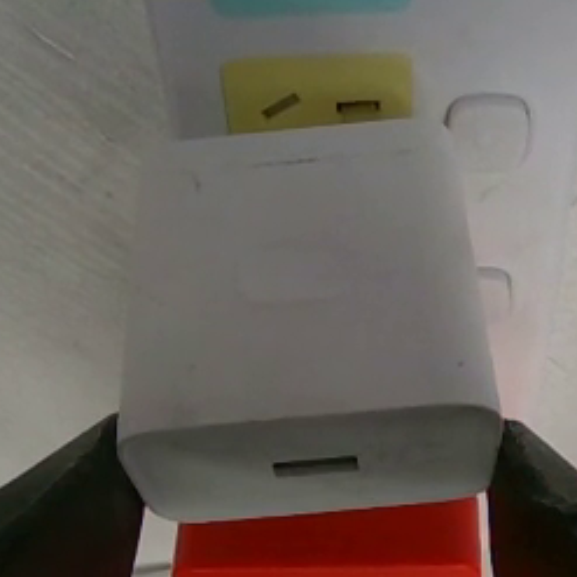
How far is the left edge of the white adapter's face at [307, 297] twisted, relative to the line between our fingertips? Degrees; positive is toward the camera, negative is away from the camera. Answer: -6
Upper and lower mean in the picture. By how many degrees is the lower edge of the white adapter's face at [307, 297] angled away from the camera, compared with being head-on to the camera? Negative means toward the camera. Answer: -35
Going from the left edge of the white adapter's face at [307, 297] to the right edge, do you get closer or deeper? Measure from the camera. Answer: closer
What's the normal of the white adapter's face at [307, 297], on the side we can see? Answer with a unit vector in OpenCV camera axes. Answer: [-0.15, -0.58, -0.80]
